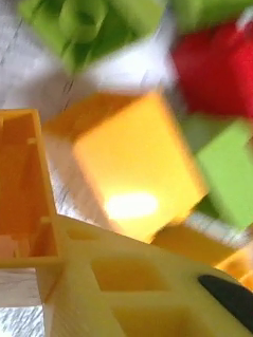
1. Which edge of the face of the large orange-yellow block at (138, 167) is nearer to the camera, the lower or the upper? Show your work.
Normal (right, down, forward): x=0.53, y=0.20, z=-0.82
Result: the upper edge
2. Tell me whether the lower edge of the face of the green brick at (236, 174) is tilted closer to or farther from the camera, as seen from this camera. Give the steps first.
Normal (right, down, forward): x=0.54, y=0.19, z=-0.82
Result: farther from the camera
